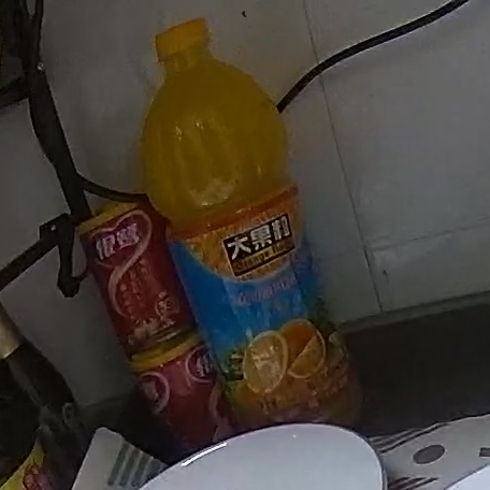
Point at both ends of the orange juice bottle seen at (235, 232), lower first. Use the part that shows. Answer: (309, 443) and (179, 24)
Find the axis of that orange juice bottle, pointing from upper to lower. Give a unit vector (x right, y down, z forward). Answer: (0.35, 0.93, 0.13)
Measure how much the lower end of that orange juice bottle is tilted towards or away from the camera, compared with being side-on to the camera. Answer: Away from the camera by 7°
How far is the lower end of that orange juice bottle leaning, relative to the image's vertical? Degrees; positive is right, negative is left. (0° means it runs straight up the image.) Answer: 17
